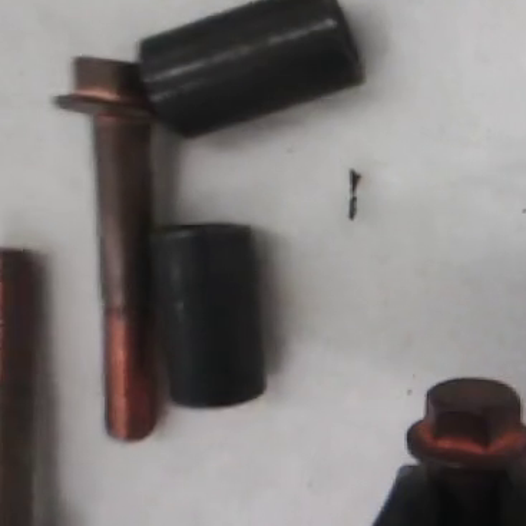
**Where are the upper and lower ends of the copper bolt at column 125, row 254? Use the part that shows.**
column 119, row 60 and column 131, row 440

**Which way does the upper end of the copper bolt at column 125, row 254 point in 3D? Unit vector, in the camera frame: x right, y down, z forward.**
(0.02, -0.98, -0.22)

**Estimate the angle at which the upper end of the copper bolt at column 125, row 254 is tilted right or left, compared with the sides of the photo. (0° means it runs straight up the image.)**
left by 2 degrees

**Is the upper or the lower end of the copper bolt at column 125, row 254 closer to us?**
the upper end

